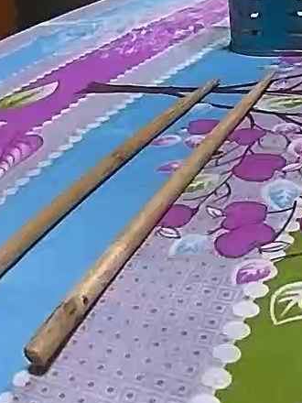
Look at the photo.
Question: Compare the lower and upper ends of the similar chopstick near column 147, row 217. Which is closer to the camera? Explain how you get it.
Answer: Ends: upper column 276, row 75; lower column 30, row 367
Axis, lower to upper (right, down, forward): [0.45, -0.50, 0.74]
Result: The lower end.

